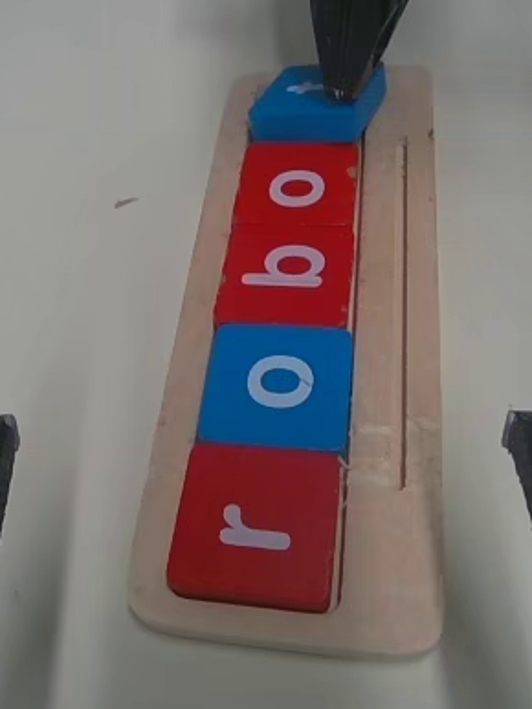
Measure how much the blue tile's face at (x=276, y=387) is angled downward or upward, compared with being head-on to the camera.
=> 34° upward
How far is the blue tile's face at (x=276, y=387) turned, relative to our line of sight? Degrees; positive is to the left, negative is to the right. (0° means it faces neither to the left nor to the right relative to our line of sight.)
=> 5
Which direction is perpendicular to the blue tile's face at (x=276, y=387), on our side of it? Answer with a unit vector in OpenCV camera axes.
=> [-0.09, -0.59, -0.80]
